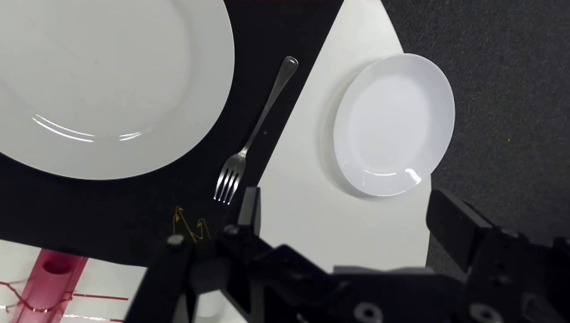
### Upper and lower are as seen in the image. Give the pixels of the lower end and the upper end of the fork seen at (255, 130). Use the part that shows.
(217, 201) and (294, 57)

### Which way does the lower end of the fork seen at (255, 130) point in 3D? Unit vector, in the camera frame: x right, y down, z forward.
(-0.48, 0.88, 0.05)

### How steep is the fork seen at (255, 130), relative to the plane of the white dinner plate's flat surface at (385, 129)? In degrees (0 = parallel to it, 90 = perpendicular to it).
2°

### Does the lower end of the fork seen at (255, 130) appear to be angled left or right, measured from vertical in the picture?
Left

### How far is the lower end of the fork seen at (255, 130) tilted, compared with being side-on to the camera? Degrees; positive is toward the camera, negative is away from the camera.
-1

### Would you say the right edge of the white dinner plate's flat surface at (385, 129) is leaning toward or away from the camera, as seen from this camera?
Away from the camera

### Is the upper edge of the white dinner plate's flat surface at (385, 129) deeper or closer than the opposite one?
Closer

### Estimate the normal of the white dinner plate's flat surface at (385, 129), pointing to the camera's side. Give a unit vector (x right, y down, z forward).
(0.33, 0.27, -0.90)

